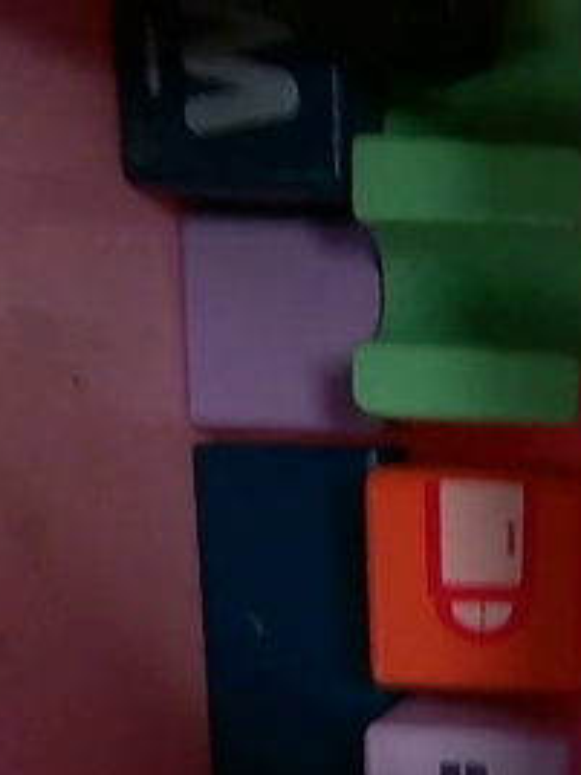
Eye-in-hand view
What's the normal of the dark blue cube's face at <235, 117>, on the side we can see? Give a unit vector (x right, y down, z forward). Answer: [-0.38, 0.03, -0.93]
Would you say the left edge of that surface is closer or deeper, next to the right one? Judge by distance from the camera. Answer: deeper
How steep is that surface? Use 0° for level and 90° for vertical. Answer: 24°
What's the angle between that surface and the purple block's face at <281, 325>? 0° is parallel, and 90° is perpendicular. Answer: 1°
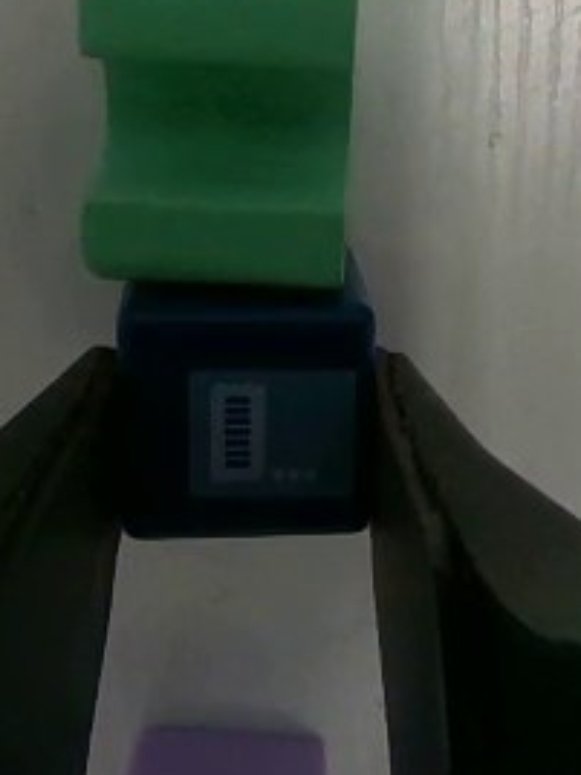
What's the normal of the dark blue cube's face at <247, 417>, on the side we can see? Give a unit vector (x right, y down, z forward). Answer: [0.03, 0.31, -0.95]
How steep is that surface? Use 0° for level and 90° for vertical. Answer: 7°
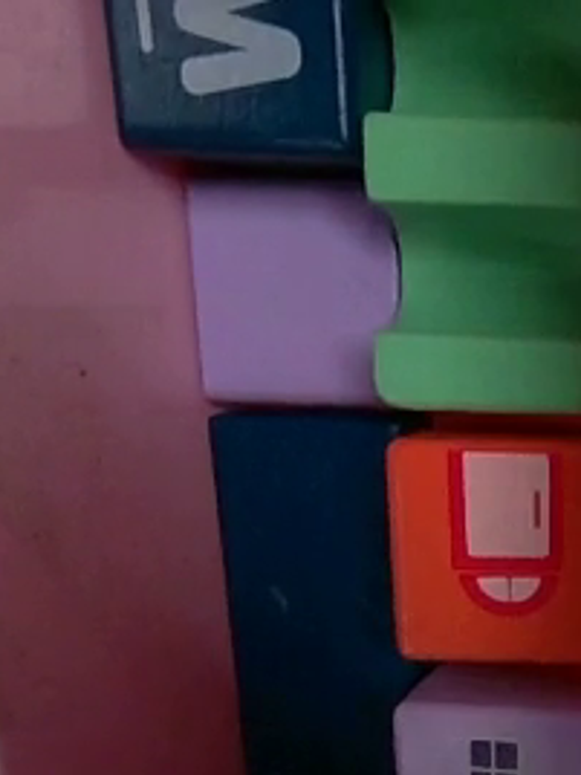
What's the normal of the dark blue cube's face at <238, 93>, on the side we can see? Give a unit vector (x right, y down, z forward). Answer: [-0.34, 0.12, -0.93]
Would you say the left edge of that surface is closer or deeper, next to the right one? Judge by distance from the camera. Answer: deeper
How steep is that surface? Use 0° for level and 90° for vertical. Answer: 23°
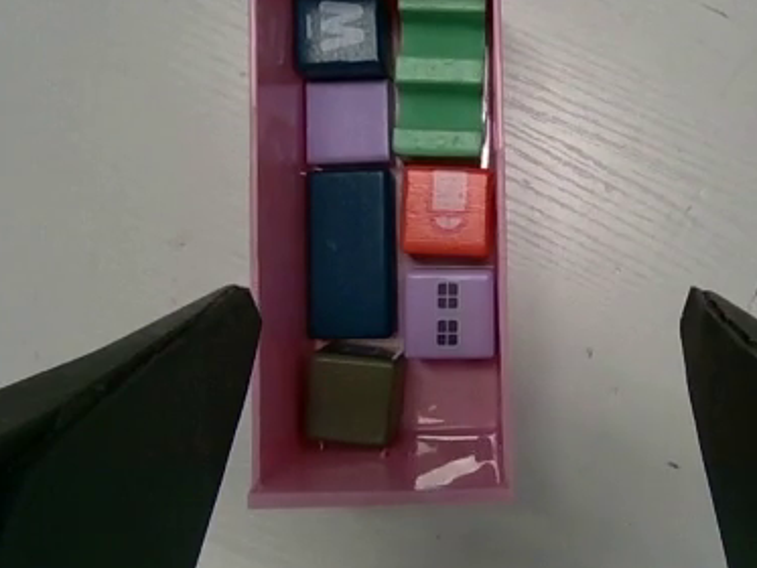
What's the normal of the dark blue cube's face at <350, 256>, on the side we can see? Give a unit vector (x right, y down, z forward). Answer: [-0.18, 0.02, -0.98]
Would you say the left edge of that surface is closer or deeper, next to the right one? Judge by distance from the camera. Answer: deeper
